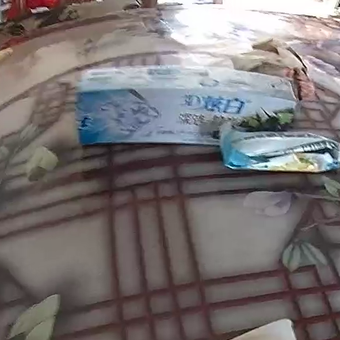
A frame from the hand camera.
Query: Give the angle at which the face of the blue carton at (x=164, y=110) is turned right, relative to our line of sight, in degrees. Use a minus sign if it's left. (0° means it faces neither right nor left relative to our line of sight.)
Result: -8
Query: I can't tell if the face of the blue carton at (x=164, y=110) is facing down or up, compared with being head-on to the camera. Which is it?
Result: down
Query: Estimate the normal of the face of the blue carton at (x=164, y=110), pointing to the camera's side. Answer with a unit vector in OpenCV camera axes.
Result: (-0.09, 0.64, -0.76)
